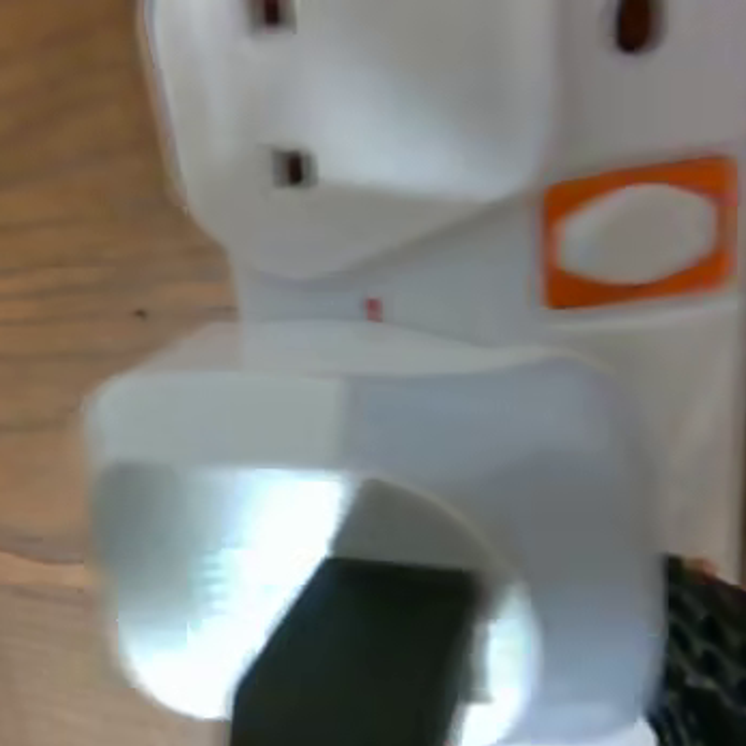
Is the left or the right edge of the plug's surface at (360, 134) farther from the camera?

left

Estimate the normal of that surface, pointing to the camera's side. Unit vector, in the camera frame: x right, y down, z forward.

[-0.23, 0.35, -0.91]

